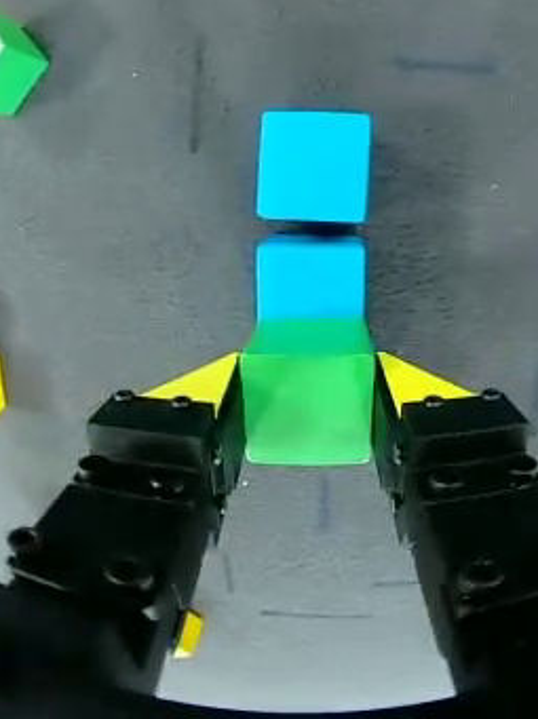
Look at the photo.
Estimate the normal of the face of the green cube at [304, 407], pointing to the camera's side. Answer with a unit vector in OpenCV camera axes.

(-0.11, 0.44, -0.89)

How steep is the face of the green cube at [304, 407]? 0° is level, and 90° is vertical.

5 deg.

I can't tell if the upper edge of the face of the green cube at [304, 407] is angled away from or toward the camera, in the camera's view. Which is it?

Toward.

